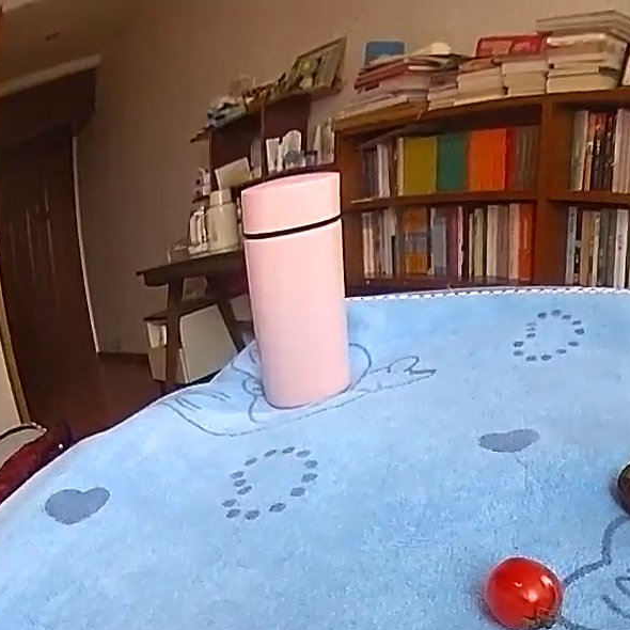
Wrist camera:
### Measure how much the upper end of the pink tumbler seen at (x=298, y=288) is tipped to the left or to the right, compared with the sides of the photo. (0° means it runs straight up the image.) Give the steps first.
Ends: upper (x=295, y=174); lower (x=308, y=404)
Result: Left by 3 degrees.

